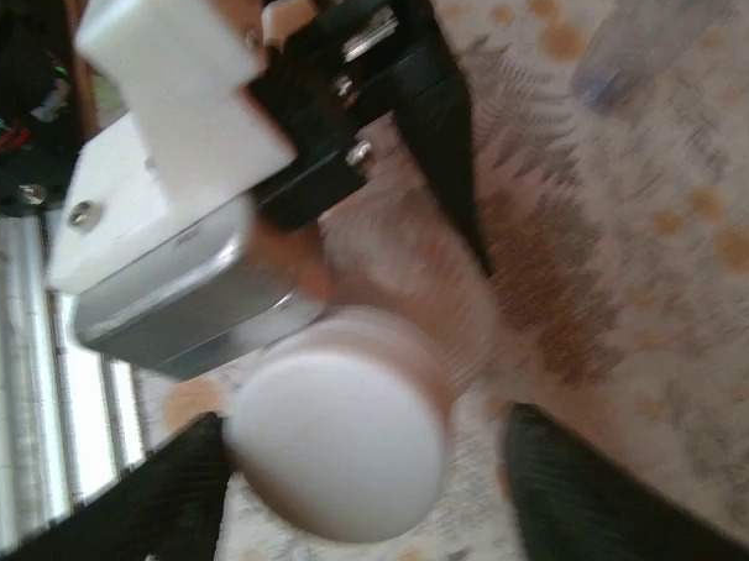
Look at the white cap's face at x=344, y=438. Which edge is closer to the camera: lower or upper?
the upper edge
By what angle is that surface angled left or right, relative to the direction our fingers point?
7 degrees left
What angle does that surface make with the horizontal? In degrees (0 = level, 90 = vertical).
28 degrees
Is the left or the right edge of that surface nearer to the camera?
the right edge
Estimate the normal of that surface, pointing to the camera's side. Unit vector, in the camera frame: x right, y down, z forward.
(-0.10, 0.18, -0.98)
